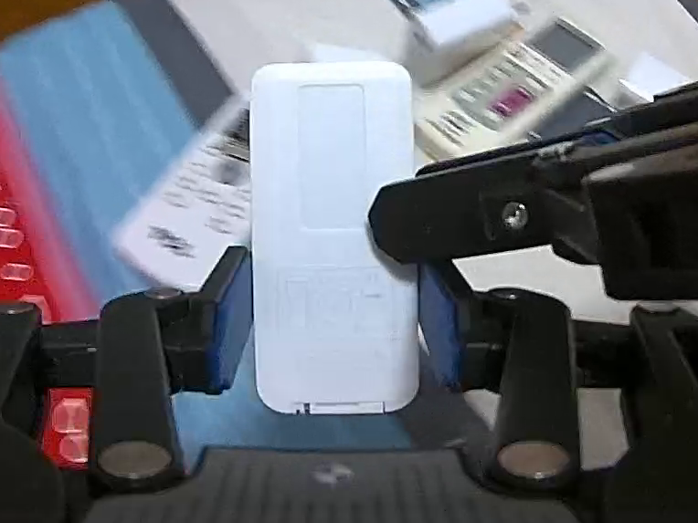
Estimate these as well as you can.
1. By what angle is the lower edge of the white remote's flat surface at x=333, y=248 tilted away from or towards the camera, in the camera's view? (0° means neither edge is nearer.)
1° away
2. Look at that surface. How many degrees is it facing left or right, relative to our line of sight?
1° right
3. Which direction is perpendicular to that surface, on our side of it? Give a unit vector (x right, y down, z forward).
x=0.04, y=0.03, z=-1.00
